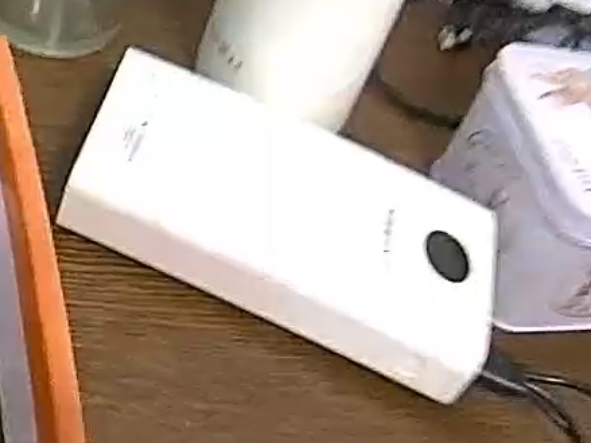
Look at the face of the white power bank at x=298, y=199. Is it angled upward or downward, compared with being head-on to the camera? upward
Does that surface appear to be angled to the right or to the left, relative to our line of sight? to the right
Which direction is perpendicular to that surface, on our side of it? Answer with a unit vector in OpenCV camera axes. (0.36, -0.55, -0.75)
